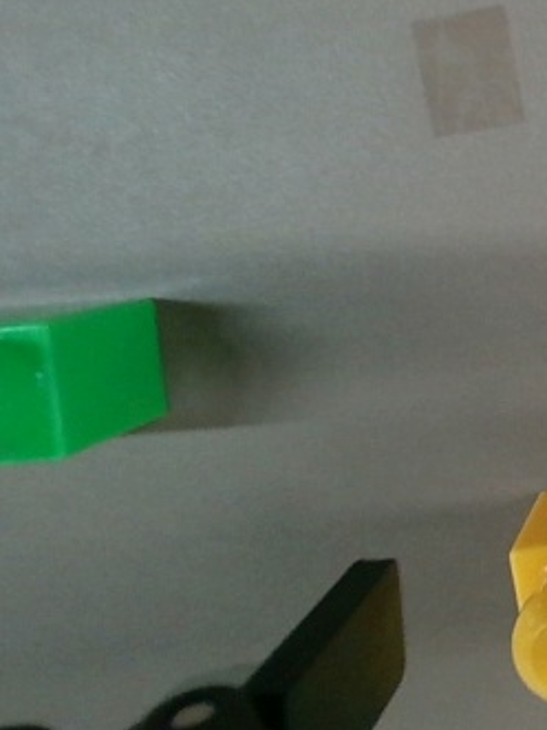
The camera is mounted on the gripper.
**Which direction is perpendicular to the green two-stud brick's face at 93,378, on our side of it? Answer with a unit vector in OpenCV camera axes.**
[0.89, -0.06, -0.45]

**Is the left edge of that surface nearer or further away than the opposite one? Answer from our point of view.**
Nearer.

